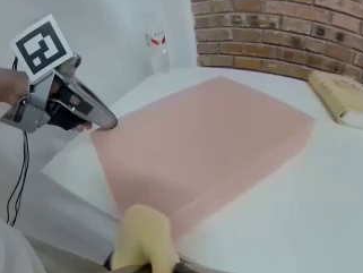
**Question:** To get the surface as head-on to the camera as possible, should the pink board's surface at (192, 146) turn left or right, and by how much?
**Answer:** turn it right by 6 deg

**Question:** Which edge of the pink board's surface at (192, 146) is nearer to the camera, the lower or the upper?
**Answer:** lower

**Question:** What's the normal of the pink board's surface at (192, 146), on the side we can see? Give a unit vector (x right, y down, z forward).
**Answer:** x=-0.12, y=-0.77, z=-0.63

